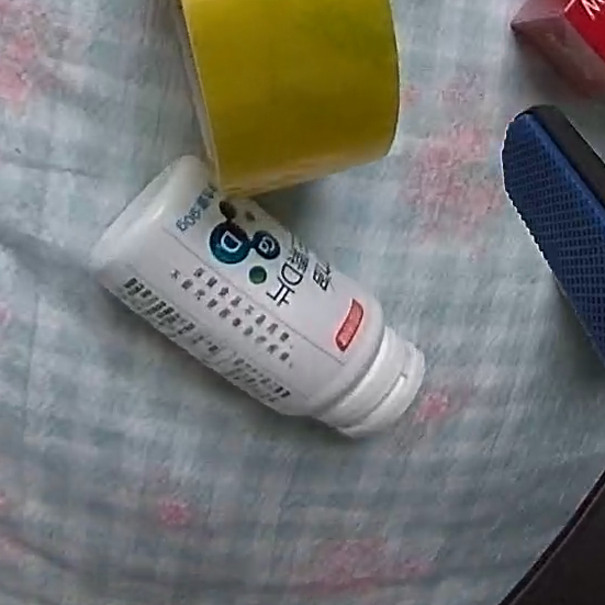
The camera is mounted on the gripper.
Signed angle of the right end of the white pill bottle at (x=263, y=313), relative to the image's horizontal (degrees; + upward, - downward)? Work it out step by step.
Ends: right (x=408, y=408); left (x=126, y=206)
Result: -36
